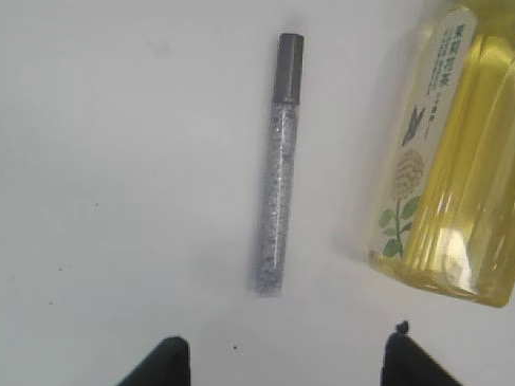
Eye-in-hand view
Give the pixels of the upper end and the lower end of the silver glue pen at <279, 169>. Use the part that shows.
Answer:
<291, 34> and <267, 295>
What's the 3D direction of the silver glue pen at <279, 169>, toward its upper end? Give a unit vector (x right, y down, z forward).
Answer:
(0.09, -1.00, -0.03)
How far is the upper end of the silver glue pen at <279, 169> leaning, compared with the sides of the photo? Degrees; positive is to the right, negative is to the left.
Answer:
5
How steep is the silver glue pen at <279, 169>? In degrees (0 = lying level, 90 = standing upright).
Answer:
0°
